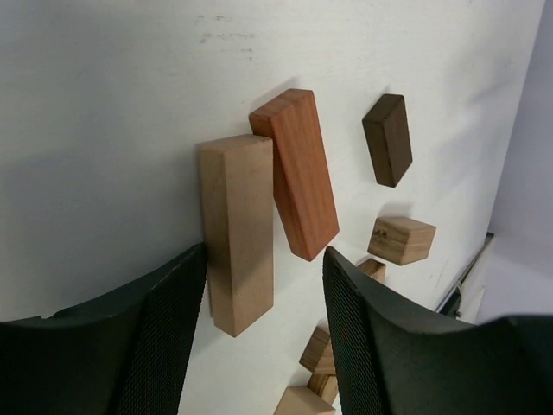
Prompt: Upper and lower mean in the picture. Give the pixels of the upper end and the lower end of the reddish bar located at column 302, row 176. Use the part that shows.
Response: column 286, row 89 and column 317, row 259

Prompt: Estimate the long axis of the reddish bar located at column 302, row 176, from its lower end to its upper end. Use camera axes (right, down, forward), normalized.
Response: (-0.20, -0.80, -0.56)

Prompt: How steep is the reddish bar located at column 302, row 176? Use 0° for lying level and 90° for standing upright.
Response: 1 deg

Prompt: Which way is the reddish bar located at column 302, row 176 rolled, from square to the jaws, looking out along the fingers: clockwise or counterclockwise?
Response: Counterclockwise

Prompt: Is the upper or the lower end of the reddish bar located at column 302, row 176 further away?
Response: The lower end

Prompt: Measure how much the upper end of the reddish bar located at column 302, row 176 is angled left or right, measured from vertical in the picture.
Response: 10 deg left

